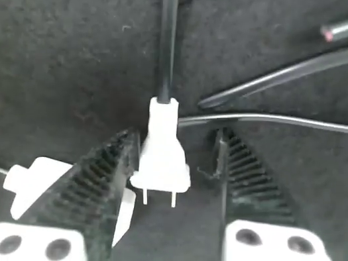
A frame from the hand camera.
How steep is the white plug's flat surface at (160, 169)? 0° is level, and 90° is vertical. 18 degrees
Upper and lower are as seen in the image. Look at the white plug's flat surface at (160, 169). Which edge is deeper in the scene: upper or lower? lower
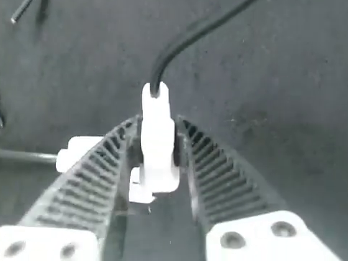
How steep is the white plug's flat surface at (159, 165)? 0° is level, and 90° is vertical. 28 degrees
